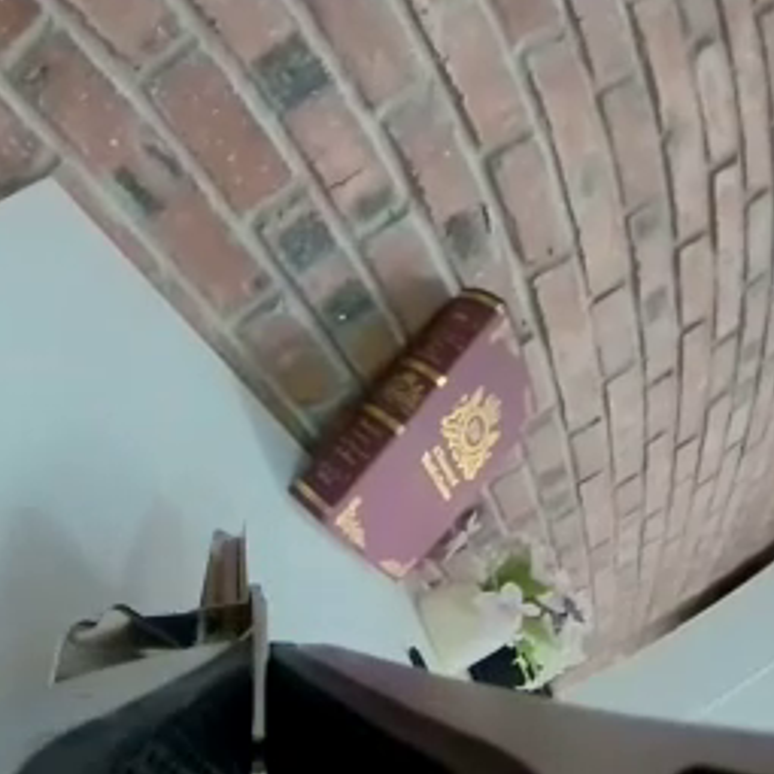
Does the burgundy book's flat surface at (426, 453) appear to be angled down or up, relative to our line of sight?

Down

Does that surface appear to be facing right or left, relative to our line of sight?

Right

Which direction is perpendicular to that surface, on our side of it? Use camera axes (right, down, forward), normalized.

(0.68, 0.33, -0.66)

